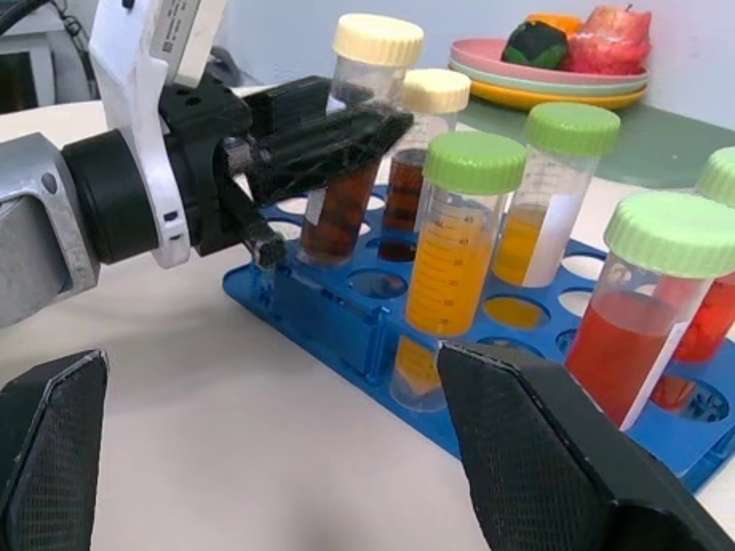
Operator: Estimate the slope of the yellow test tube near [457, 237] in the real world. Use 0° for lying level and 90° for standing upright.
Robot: 90 deg
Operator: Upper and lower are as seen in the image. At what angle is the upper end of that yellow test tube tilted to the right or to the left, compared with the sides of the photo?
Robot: right by 13 deg
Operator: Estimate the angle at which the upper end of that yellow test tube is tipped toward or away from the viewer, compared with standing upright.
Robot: 0 deg
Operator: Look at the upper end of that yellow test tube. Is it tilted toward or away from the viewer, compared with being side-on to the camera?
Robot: toward
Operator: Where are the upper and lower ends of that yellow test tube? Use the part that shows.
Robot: [481, 133] and [435, 335]
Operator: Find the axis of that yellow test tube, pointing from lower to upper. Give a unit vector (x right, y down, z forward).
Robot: [0.11, -0.86, -0.49]
